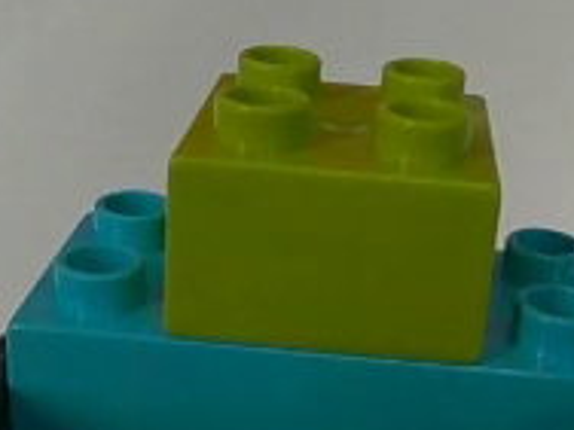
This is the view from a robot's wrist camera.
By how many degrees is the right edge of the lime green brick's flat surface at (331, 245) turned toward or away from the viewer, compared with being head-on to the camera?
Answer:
toward the viewer by 5 deg
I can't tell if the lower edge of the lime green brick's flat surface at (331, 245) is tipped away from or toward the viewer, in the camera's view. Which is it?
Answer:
away from the viewer
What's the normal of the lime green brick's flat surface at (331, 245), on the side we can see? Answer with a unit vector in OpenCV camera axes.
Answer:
[-0.11, 0.35, -0.93]
